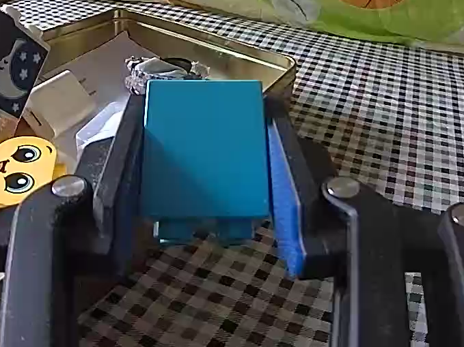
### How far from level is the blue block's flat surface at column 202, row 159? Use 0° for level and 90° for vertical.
38 deg

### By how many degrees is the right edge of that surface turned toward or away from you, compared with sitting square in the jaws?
4 deg toward

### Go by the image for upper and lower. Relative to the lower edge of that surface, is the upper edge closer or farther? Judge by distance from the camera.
Farther

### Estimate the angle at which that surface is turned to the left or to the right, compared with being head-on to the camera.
4 deg left

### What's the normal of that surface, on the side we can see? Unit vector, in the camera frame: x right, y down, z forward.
(0.00, -0.19, -0.98)

